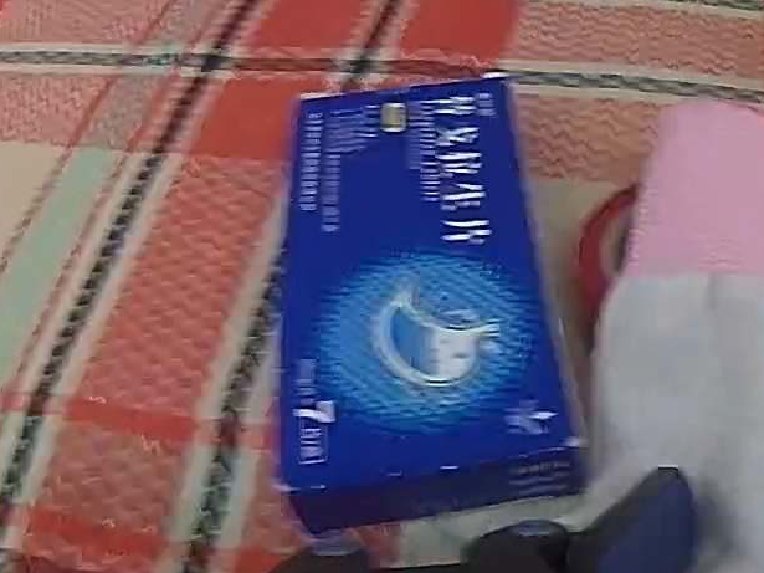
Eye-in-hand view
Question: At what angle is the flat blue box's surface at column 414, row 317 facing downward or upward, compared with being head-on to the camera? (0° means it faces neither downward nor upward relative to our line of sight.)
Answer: Up by 39°

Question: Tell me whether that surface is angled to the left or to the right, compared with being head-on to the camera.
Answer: Left

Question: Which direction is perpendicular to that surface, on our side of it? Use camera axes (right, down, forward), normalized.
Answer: (-0.18, -0.65, -0.74)

